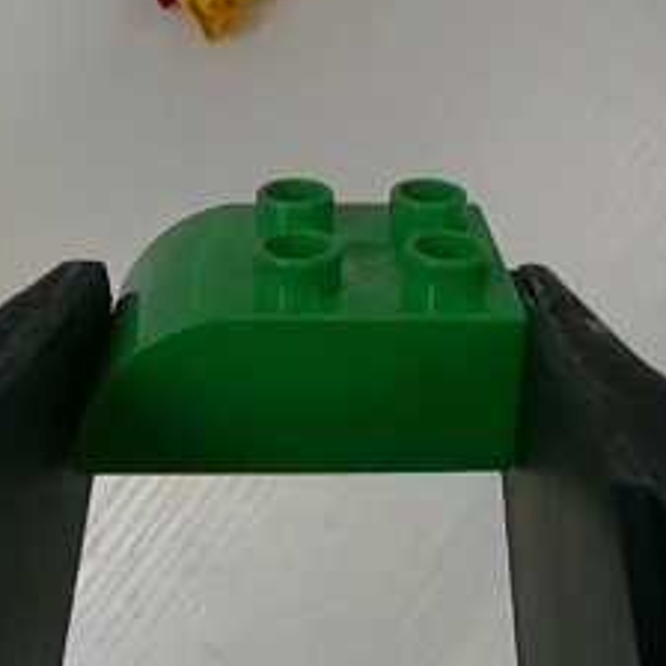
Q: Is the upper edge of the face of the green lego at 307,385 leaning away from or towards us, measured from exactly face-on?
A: Towards
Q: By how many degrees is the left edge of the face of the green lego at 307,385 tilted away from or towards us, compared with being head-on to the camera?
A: 2° towards
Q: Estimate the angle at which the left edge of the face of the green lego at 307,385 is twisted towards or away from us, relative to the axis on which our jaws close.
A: 3° towards
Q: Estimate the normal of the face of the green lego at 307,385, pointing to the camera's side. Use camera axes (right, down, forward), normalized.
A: (0.05, 0.51, -0.86)
